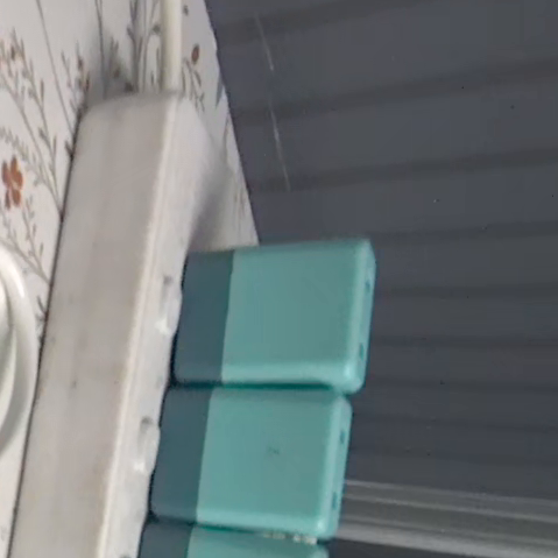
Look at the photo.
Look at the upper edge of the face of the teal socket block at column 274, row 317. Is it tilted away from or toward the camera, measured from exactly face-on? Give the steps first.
Normal (right, down, forward): [-0.19, -0.26, -0.95]
Result: away from the camera

